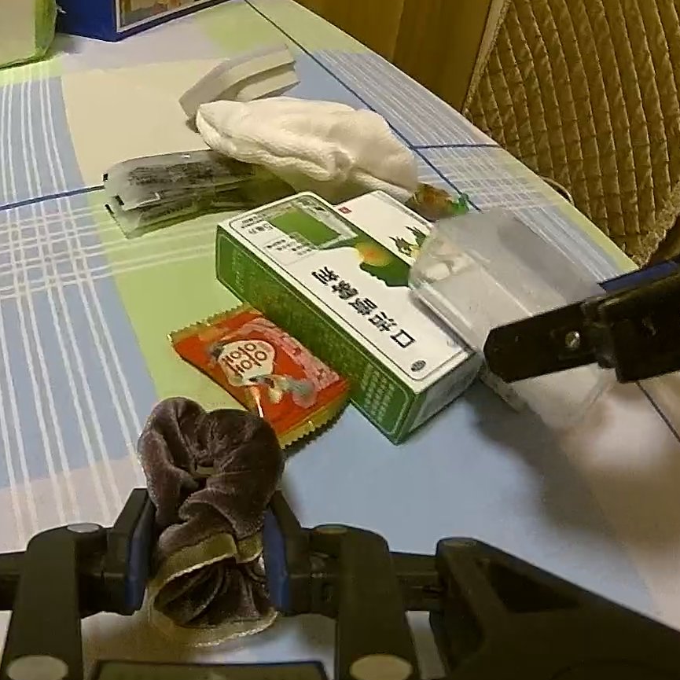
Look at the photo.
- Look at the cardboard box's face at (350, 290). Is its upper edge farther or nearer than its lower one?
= Farther
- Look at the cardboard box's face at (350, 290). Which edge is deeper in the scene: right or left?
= Right
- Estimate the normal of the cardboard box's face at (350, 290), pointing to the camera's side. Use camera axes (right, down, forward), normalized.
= [0.20, -0.69, -0.69]
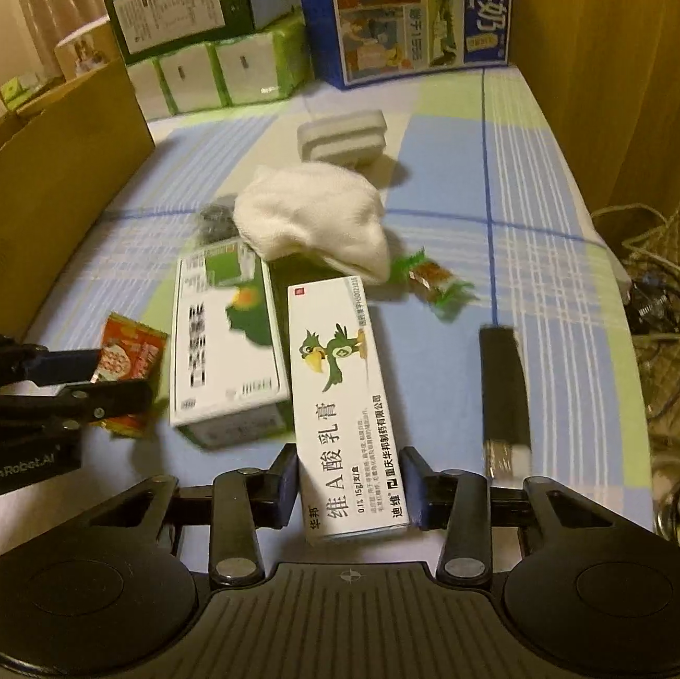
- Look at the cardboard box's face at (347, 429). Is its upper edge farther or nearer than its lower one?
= Farther
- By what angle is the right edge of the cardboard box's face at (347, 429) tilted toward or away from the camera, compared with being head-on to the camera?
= Toward by 5 deg
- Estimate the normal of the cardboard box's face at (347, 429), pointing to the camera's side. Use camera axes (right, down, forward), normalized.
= [-0.10, -0.53, -0.84]
